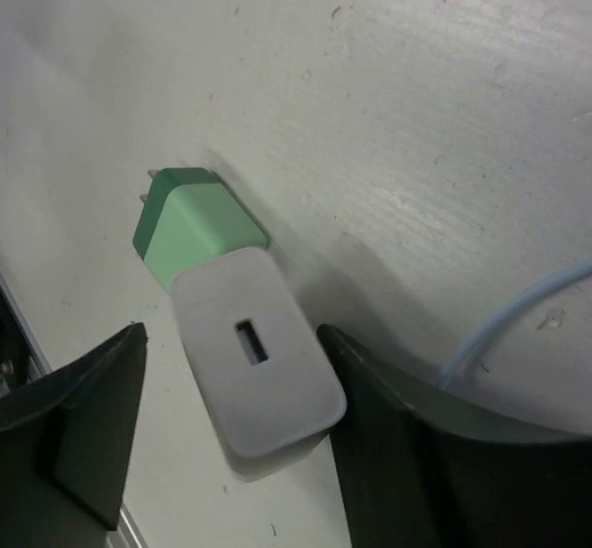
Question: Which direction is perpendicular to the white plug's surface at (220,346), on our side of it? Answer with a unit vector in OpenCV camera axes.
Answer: x=0.07, y=-0.55, z=-0.83

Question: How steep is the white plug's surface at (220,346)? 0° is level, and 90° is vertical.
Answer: 60 degrees.

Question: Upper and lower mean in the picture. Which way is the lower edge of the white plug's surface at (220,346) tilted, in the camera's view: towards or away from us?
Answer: Towards us.

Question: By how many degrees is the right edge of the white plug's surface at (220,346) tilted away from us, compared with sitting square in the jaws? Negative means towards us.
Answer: -2

